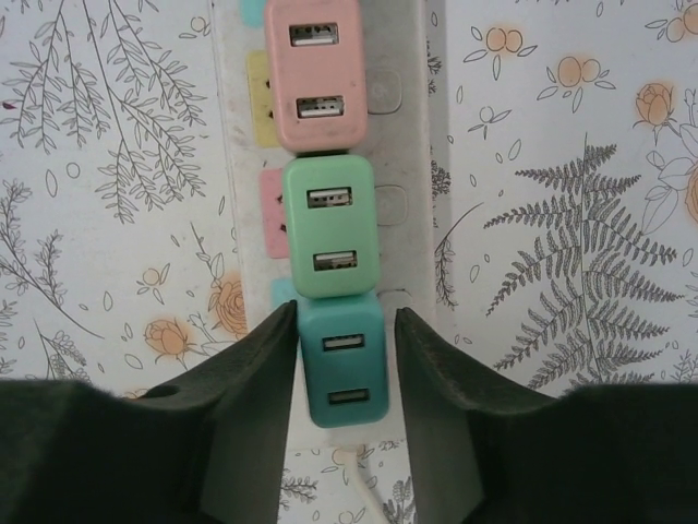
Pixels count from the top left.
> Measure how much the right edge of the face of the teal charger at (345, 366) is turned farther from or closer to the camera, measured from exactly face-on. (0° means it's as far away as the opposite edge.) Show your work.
Normal (right, down, forward): x=0.06, y=0.20, z=-0.98
Result: Farther by 3°
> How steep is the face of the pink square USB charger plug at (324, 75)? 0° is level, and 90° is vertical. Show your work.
Normal (right, down, forward): x=0.08, y=0.23, z=-0.97
Up: x=0.07, y=0.19, z=-0.98
Result: 2°
